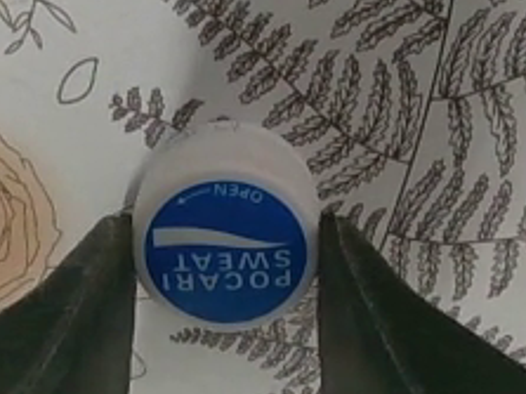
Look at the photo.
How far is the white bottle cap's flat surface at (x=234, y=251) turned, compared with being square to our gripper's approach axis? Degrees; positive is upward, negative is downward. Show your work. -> Normal (right, down, forward): x=0.03, y=0.41, z=-0.91
Fingers: x=-0.01, y=-0.82, z=0.58
Result: 30
